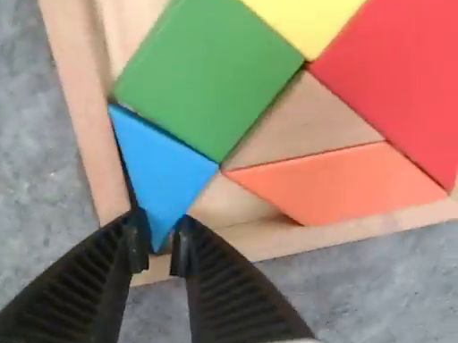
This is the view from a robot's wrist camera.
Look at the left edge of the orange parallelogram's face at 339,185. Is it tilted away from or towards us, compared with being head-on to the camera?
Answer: towards
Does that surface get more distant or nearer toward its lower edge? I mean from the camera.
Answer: more distant
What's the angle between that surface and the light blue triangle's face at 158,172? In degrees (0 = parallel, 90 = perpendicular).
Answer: 2 degrees
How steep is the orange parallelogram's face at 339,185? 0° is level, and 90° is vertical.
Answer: 8 degrees
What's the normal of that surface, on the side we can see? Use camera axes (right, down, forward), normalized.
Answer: [0.20, 0.54, -0.82]
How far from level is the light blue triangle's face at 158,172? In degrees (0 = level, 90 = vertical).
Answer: 8 degrees
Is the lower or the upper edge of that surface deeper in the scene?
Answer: lower
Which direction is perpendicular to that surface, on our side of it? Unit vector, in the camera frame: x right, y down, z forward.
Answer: [0.18, 0.52, -0.84]
